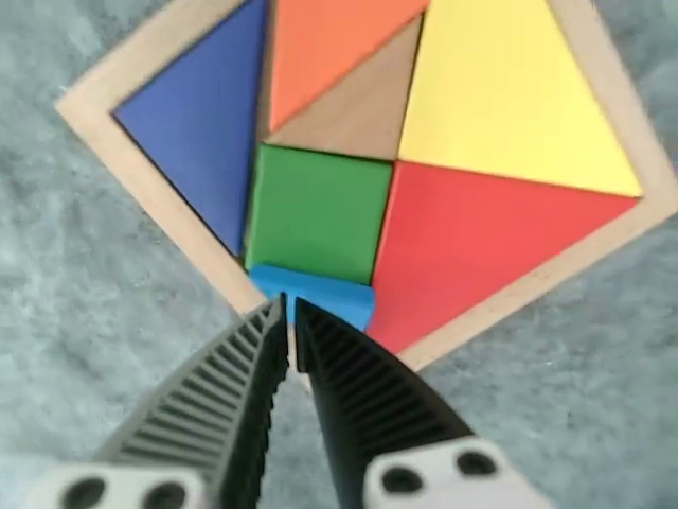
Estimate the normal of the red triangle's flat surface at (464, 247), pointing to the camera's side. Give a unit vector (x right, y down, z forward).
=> x=-0.01, y=0.41, z=-0.91
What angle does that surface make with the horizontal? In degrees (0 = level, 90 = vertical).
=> 1 deg
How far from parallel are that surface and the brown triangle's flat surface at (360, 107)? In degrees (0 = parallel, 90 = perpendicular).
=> 1 deg
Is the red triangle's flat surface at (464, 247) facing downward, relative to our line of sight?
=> yep
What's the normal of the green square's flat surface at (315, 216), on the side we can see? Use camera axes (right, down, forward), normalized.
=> x=0.01, y=0.40, z=-0.92
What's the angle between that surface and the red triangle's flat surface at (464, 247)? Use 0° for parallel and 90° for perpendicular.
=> 1 deg
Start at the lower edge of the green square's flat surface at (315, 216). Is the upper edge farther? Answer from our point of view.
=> nope
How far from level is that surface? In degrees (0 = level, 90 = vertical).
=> 1 deg
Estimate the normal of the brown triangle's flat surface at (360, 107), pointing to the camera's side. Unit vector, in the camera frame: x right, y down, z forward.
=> x=0.00, y=0.39, z=-0.92
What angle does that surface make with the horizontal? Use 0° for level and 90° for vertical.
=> 1 deg
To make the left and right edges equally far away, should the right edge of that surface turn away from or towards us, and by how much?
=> turn it towards us by 2 deg
